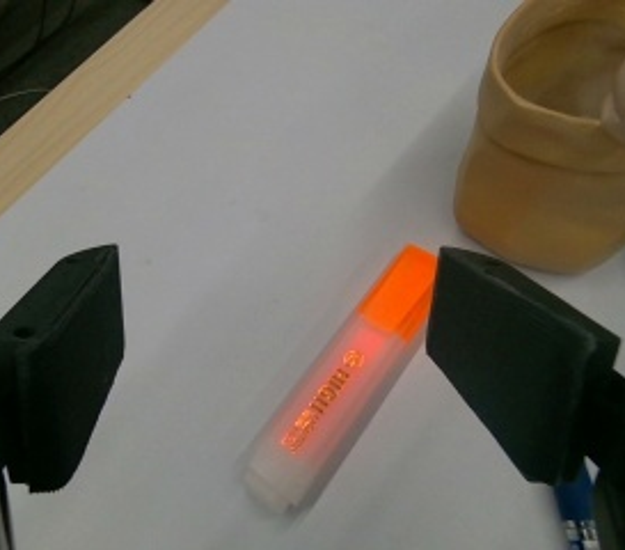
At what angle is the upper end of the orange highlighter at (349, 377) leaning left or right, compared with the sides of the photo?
34° right
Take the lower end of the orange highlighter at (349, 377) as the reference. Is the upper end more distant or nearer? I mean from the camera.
More distant
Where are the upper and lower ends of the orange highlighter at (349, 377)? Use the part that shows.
(431, 254) and (265, 504)
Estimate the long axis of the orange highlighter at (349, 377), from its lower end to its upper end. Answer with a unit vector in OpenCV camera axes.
(0.56, -0.77, 0.31)
